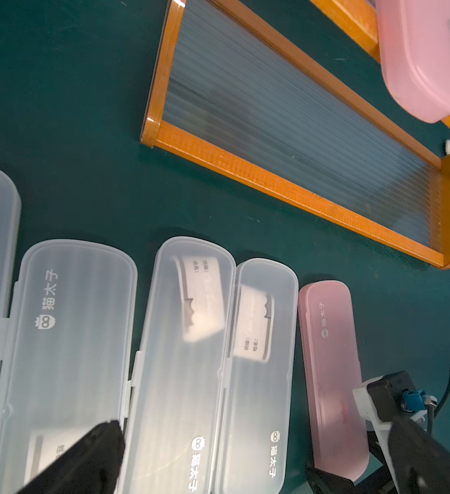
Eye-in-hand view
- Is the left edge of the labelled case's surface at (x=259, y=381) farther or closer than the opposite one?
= Closer
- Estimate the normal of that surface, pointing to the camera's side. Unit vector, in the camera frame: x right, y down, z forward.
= x=0.43, y=-0.16, z=-0.89
